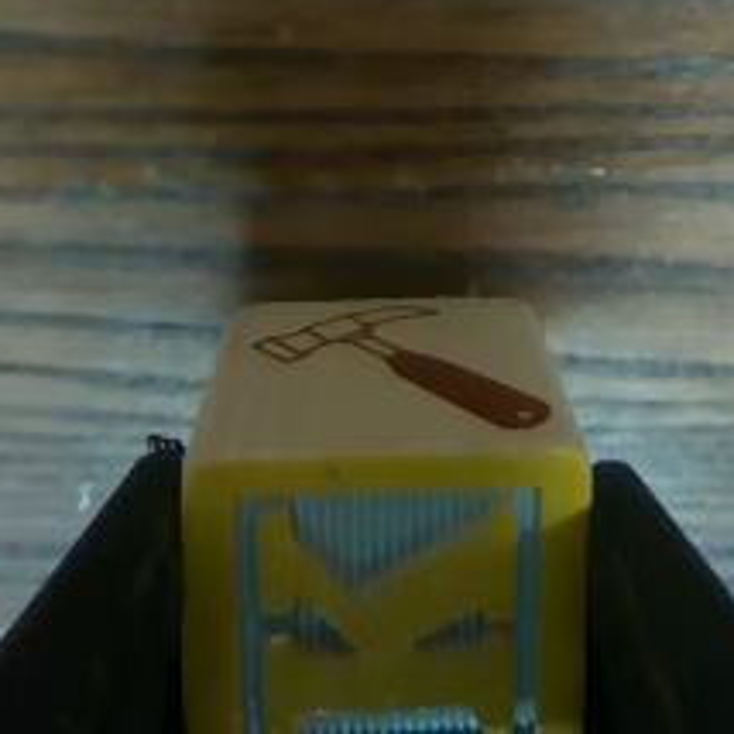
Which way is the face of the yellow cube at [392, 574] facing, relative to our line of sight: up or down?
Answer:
Down
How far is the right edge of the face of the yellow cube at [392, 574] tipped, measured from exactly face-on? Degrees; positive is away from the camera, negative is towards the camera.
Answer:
2
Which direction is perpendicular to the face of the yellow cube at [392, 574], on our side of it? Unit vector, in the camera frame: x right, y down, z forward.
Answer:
x=0.01, y=0.25, z=-0.97
